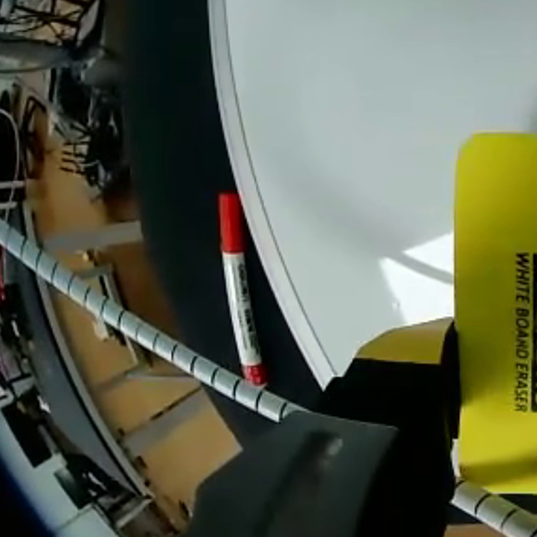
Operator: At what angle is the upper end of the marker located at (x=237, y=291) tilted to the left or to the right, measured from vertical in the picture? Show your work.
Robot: Ends: upper (x=229, y=194); lower (x=257, y=385)
Result: 8 deg to the left
